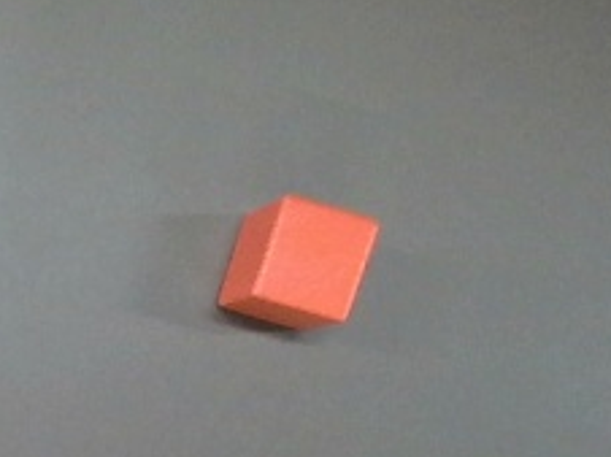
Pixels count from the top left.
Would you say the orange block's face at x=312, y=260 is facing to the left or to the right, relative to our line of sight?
right
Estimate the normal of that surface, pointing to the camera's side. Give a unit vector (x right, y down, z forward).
(0.39, -0.14, -0.91)
